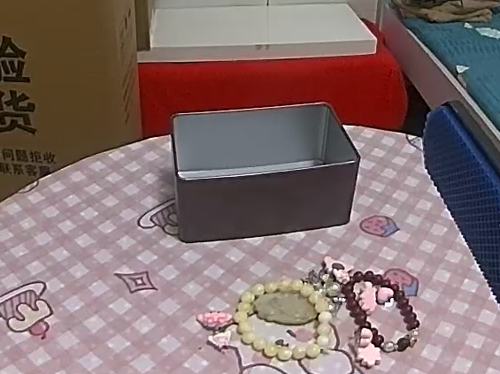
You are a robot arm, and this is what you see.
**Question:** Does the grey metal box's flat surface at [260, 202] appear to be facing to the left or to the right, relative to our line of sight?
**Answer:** Right.

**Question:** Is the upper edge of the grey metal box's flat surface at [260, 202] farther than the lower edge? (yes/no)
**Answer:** No.

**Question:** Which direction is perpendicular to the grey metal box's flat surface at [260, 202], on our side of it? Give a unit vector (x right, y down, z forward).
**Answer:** [0.17, 0.63, -0.76]

